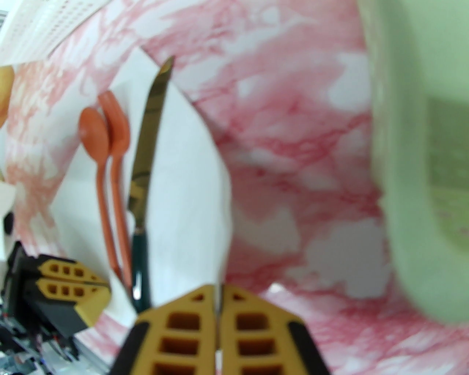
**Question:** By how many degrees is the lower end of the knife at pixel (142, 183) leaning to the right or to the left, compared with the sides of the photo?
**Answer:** 5° left

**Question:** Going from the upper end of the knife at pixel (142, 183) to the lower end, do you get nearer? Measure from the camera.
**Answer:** no

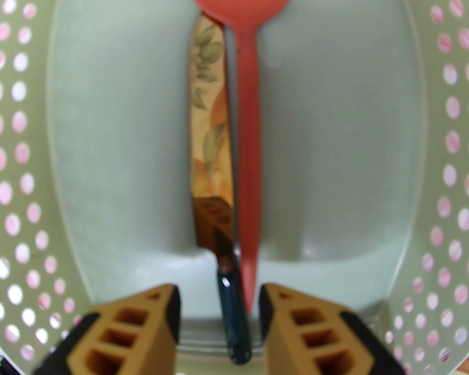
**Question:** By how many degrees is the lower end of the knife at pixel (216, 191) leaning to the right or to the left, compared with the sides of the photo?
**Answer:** 7° right

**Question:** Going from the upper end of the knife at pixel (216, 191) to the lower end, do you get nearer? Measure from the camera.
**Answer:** no

